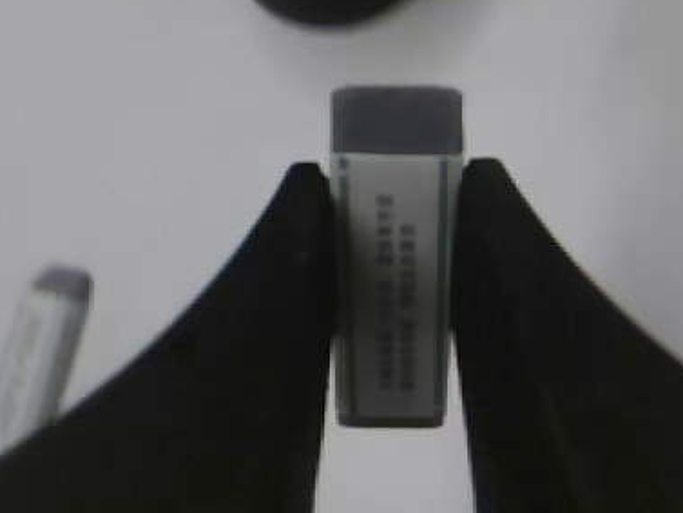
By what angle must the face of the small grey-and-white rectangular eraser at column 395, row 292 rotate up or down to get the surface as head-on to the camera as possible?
Turn it 45 deg up
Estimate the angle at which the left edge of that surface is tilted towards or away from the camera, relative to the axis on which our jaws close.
2 deg towards
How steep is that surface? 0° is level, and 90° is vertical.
55 deg
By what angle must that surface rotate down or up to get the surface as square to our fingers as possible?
Turn it 5 deg up
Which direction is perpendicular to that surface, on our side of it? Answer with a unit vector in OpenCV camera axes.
[0.01, 0.67, -0.74]
